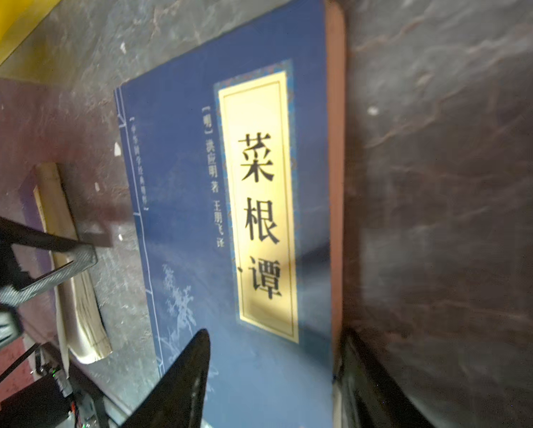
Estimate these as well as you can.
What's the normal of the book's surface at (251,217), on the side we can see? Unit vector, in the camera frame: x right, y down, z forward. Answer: (-0.59, 0.21, -0.78)
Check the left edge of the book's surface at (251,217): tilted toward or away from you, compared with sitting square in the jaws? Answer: away
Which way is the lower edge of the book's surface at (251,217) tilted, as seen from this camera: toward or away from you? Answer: away
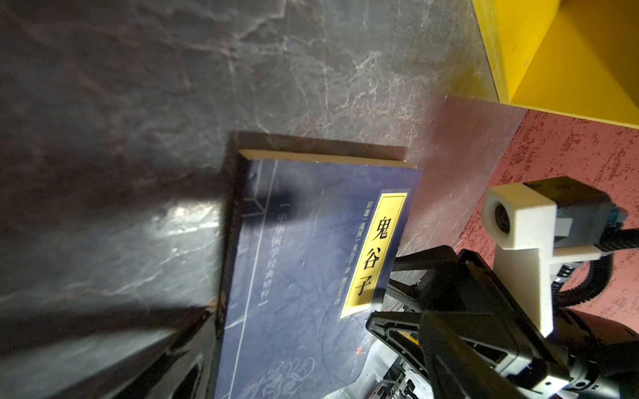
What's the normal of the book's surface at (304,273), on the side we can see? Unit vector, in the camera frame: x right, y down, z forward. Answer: (0.61, 0.41, -0.68)
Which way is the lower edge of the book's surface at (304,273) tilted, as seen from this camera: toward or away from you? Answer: away
